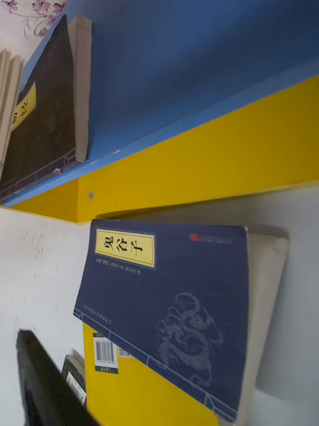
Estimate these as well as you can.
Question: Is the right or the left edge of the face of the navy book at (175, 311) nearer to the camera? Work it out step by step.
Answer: Normal (right, down, forward): [-0.69, -0.20, -0.70]
Result: the right edge

